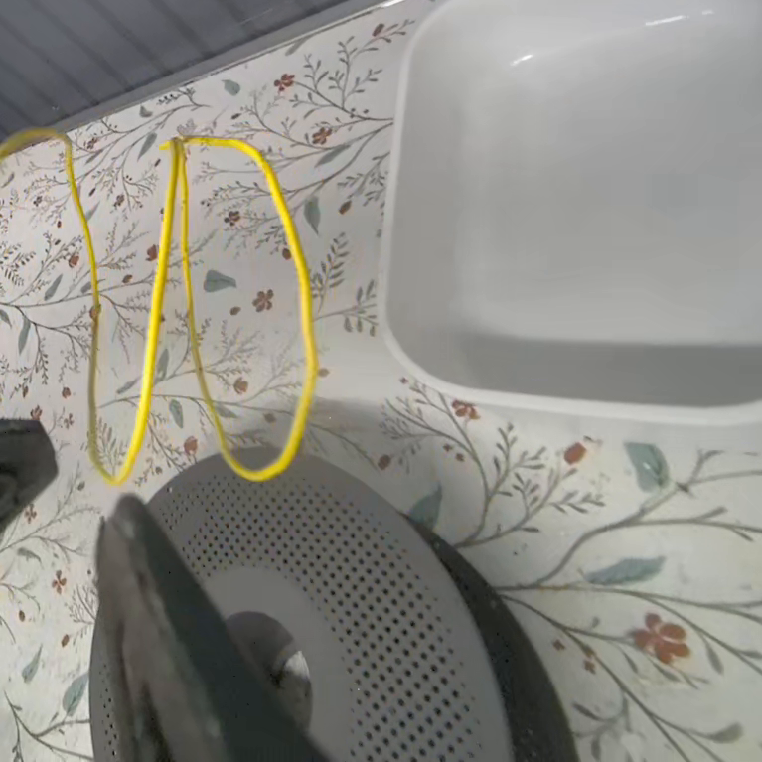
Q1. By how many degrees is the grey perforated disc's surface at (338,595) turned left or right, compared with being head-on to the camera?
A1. 28° left

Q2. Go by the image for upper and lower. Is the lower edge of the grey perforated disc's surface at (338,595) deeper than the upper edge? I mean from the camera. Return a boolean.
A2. False

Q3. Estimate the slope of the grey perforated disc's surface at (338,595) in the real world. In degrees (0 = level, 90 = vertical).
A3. 0°

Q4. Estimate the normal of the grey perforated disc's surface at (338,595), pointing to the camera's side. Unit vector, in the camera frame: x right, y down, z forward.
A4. x=-0.43, y=-0.34, z=-0.84

